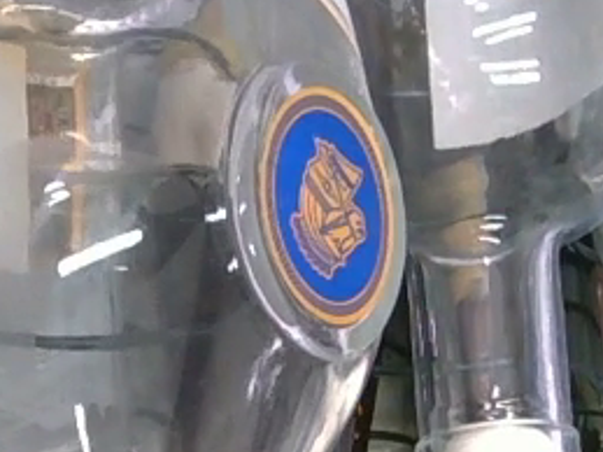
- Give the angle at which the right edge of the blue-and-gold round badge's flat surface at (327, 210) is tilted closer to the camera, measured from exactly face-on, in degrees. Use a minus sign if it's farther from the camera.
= -39
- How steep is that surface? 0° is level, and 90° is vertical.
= 11°
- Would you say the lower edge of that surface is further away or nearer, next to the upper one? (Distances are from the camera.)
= nearer
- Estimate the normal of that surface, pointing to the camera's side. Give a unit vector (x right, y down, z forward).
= (0.59, -0.27, -0.76)
